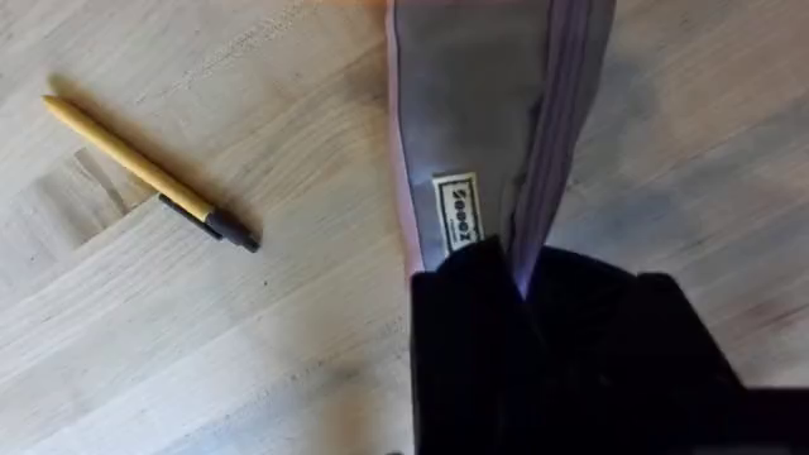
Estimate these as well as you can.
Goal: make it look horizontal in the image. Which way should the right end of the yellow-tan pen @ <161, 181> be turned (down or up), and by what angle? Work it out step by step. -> Ends: right <256, 250>; left <43, 96>
Result: turn it up by 36 deg
